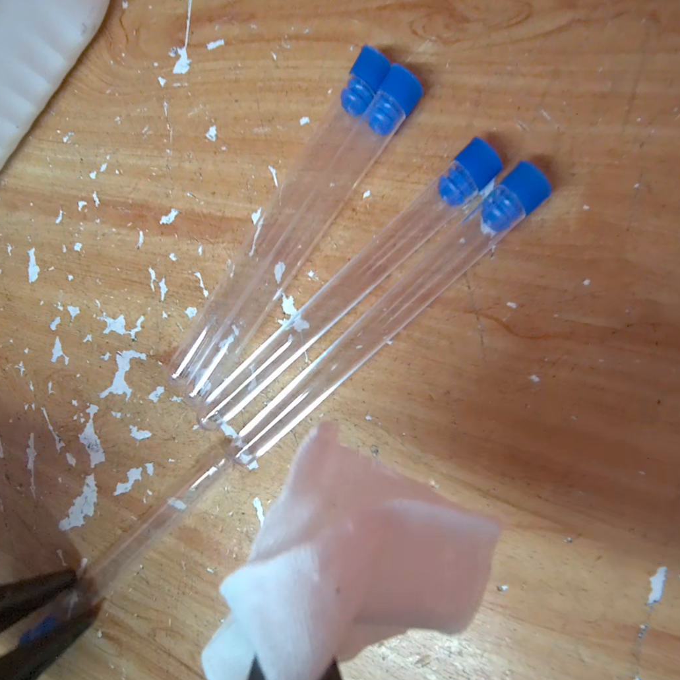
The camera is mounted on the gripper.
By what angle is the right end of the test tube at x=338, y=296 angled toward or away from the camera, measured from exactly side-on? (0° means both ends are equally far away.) 7° toward.
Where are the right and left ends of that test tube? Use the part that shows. x=496, y=153 and x=202, y=418
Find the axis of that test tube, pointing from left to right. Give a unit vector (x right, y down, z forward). [0.77, -0.62, -0.15]
